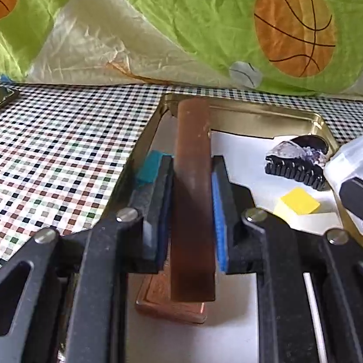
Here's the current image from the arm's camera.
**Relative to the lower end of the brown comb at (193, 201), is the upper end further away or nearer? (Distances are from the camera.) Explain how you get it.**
Ends: upper (195, 98); lower (191, 303)
Axis, lower to upper (right, down, forward): [0.04, -0.90, 0.43]
Result: further away

